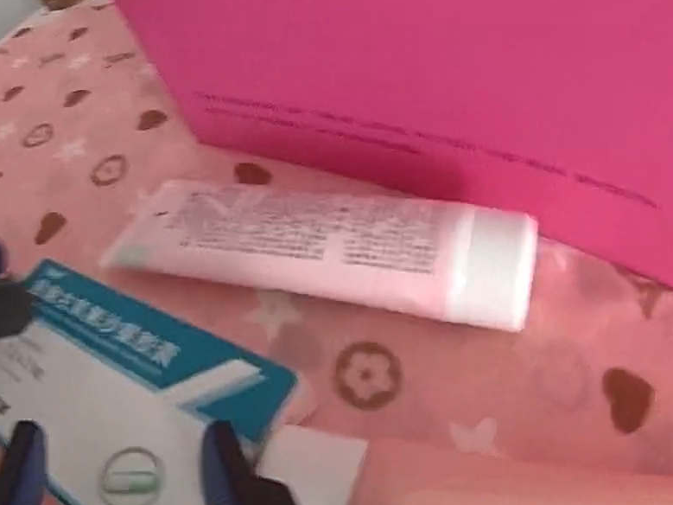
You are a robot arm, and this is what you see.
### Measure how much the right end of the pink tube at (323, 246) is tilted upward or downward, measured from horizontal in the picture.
9° down

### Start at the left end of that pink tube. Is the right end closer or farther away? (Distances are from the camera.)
closer

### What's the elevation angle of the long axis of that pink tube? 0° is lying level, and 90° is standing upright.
6°

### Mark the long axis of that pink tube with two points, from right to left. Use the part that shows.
(533, 284) and (108, 217)

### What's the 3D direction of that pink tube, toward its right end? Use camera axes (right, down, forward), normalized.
[0.90, 0.14, -0.41]

